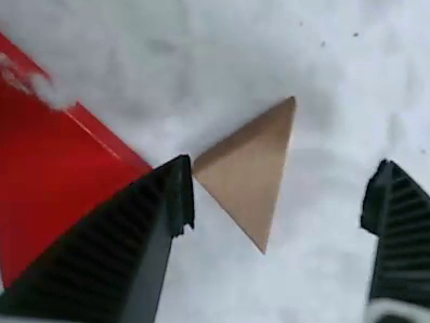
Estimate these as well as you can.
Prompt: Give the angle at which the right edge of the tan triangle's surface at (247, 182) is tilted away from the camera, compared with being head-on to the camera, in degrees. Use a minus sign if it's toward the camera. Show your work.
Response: Normal (right, down, forward): (-0.01, 0.43, -0.90)
Result: 3

